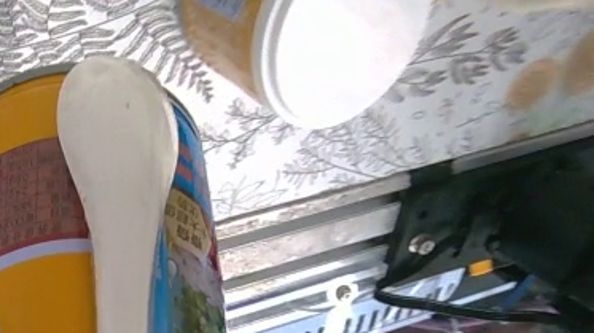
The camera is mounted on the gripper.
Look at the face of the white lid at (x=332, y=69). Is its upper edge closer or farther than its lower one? Closer
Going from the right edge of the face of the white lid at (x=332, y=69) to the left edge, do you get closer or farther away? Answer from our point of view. Closer
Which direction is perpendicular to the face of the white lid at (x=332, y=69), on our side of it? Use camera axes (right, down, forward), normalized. x=0.53, y=0.46, z=-0.71
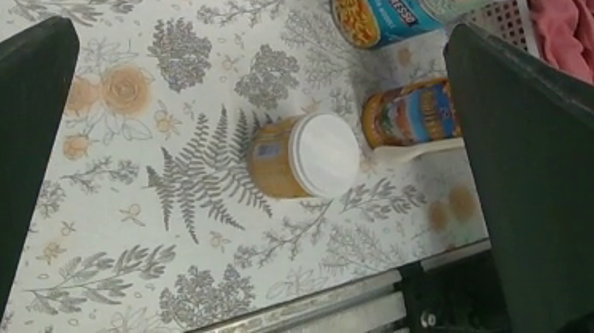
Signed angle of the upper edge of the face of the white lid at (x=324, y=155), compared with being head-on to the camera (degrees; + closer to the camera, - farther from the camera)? -7
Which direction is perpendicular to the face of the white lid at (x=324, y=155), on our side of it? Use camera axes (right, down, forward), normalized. x=0.59, y=-0.08, z=-0.80
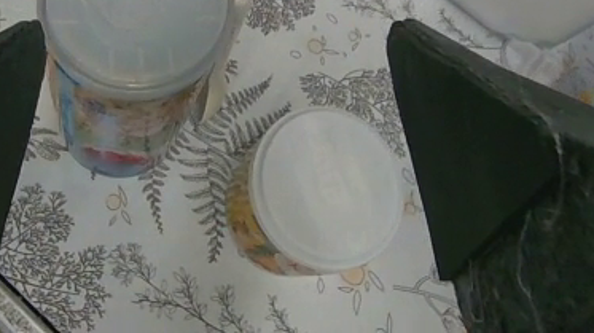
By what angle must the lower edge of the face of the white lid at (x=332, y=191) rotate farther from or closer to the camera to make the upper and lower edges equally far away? Turn it 9 deg farther from the camera
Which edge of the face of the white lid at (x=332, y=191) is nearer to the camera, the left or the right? The left edge
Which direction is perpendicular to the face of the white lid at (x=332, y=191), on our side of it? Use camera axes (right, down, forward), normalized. x=0.25, y=-0.18, z=-0.95
